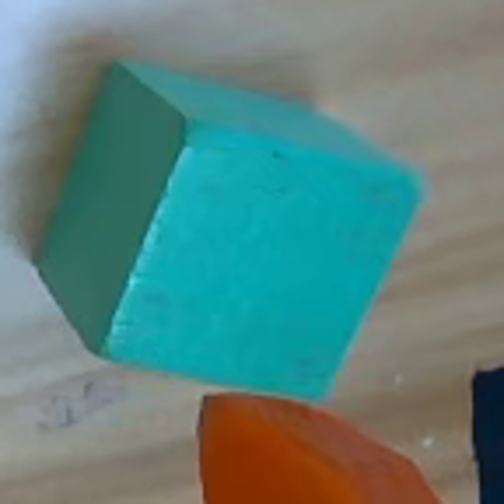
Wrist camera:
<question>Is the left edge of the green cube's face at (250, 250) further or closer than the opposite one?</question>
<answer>closer</answer>
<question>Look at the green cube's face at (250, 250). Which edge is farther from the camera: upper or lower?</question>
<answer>lower</answer>
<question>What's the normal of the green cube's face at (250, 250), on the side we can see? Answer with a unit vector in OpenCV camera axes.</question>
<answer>x=0.36, y=0.35, z=-0.86</answer>
